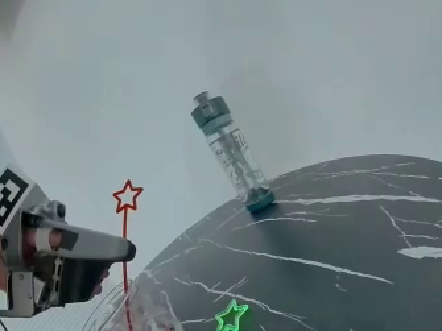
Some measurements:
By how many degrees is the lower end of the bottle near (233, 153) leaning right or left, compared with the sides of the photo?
right by 29 degrees
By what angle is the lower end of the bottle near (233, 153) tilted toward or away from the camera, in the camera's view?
0 degrees
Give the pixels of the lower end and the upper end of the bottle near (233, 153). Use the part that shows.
(263, 208) and (199, 94)
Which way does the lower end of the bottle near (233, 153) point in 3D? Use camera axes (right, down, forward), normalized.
[0.51, 0.86, 0.02]
